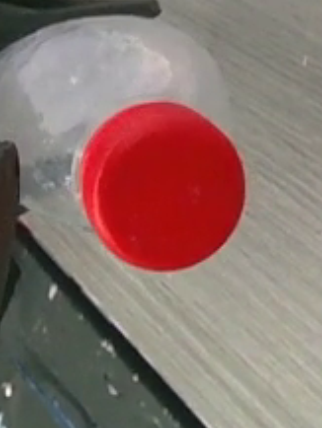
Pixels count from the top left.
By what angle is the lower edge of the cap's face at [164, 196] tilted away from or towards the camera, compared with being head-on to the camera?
12° away from the camera.
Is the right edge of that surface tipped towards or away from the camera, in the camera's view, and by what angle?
5° away from the camera.
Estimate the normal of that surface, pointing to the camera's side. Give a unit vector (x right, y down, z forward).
[0.08, 0.23, -0.97]
